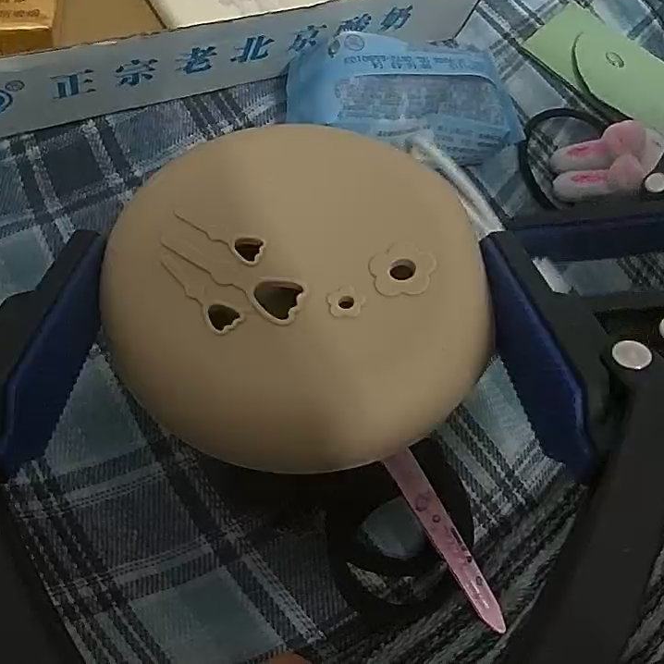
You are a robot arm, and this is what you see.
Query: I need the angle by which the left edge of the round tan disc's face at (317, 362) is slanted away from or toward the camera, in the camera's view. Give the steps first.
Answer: Normal (right, down, forward): (0.09, -0.42, -0.90)
Result: 4 degrees toward the camera.
